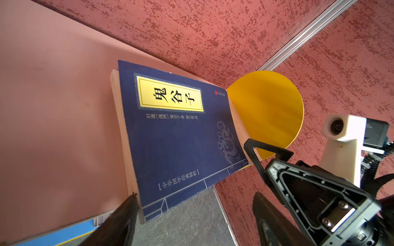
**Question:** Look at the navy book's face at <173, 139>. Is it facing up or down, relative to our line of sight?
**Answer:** Up

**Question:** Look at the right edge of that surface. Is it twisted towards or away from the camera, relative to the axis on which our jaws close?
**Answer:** Away

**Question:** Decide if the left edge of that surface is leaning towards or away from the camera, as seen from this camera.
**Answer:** Towards

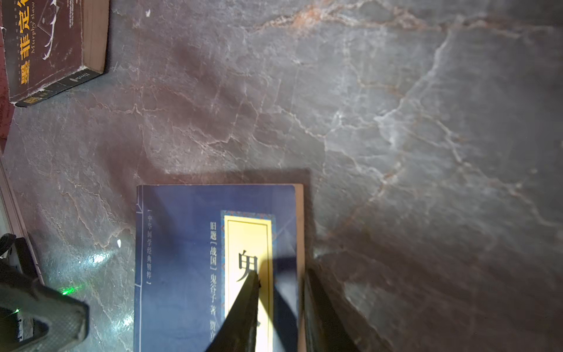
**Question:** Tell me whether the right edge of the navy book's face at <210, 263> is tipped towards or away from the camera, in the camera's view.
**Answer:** Towards

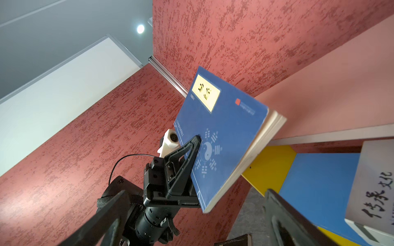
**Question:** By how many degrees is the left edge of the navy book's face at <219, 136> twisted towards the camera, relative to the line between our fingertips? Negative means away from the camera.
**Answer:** -59

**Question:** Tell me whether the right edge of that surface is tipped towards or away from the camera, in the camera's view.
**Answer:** Towards

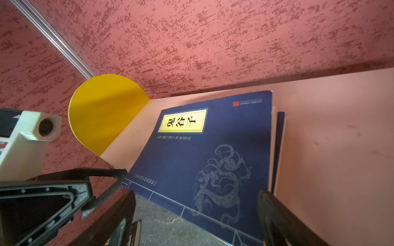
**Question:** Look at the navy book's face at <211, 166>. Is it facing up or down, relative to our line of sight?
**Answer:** Up

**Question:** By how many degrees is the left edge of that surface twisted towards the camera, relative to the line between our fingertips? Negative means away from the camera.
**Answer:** -34

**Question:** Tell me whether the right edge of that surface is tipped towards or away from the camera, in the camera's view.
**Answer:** Towards

